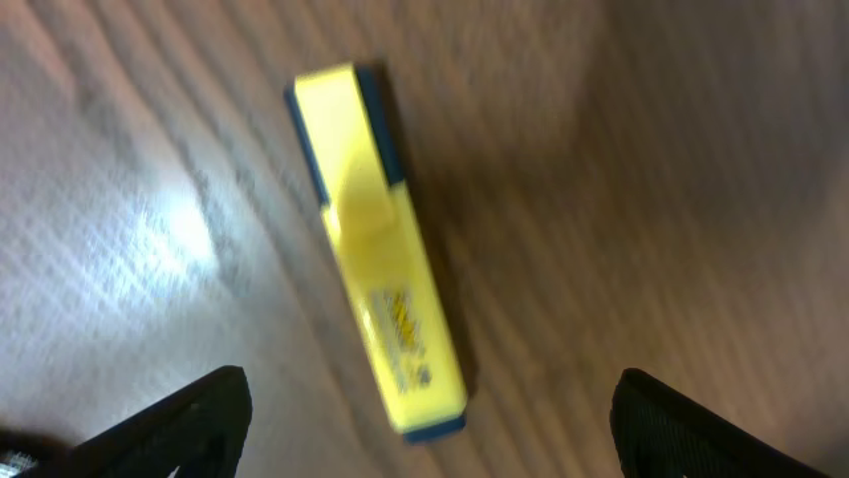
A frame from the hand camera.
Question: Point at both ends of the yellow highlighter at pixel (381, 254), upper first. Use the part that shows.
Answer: (324, 70) and (438, 437)

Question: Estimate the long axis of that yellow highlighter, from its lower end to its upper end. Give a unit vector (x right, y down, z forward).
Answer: [-0.26, -0.93, -0.27]

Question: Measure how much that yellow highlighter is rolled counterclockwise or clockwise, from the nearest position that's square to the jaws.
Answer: 16 degrees counterclockwise

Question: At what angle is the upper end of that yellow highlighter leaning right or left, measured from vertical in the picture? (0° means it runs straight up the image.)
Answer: 17 degrees left

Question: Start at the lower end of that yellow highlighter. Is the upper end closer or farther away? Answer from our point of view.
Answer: closer

